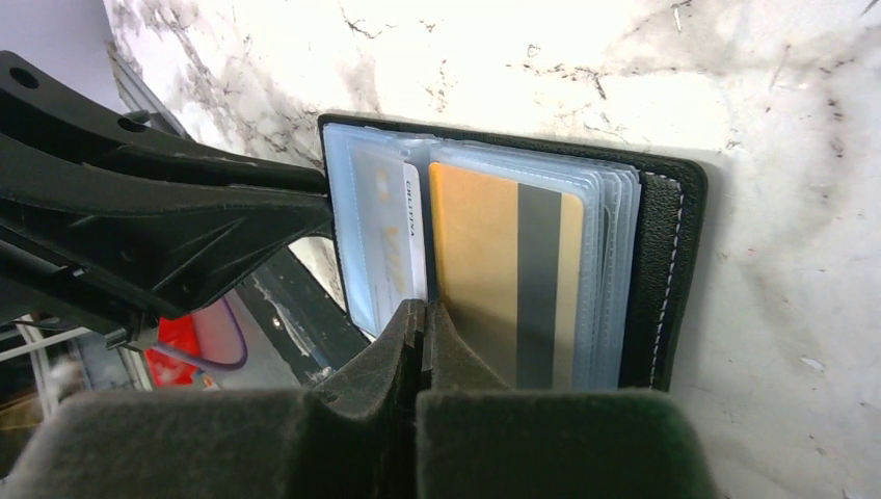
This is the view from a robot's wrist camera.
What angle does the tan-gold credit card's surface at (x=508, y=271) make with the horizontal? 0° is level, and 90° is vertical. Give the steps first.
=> Normal (right, down, forward): [-0.76, 0.30, -0.58]
Up: [-0.75, 0.30, -0.59]
Result: 1 deg
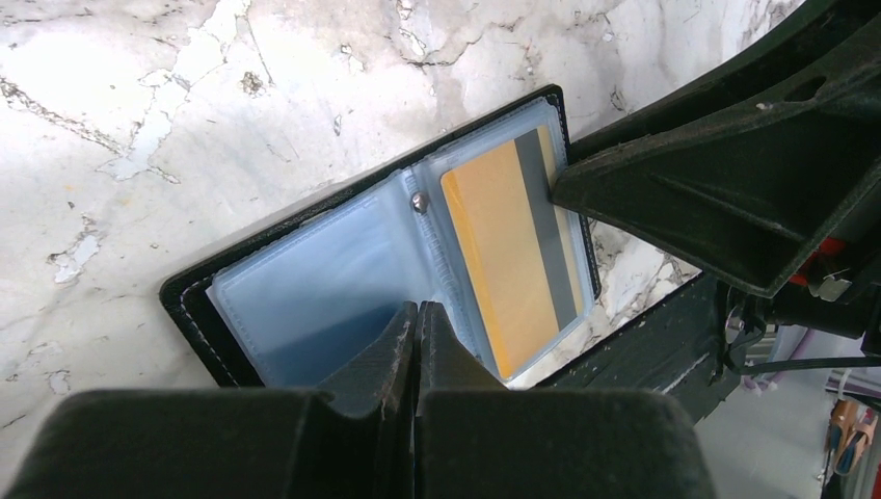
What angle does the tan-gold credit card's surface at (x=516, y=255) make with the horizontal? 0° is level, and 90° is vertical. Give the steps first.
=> Normal (right, down, forward): [0.60, 0.14, -0.79]
Up: [0.59, 0.18, -0.79]
Result: 3 deg
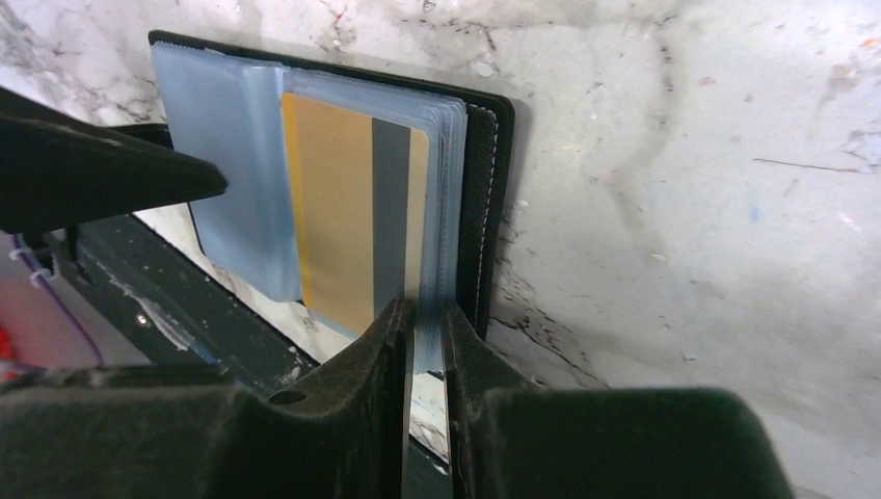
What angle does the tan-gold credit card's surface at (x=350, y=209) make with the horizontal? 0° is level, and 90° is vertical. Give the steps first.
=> Normal (right, down, forward): [-0.57, 0.39, -0.72]
Up: [-0.53, 0.35, -0.77]
Result: 5 deg
